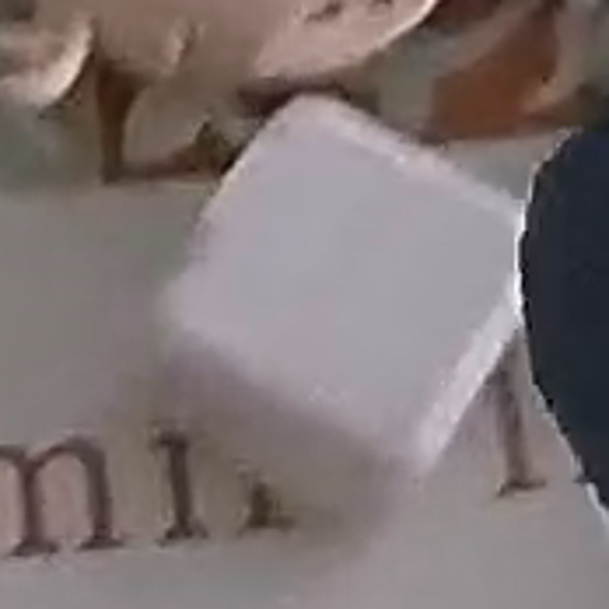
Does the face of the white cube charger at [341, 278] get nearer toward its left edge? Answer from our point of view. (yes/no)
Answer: yes
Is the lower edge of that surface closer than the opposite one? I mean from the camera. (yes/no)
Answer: yes
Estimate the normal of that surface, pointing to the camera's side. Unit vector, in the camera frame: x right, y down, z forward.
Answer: [0.14, -0.38, -0.91]
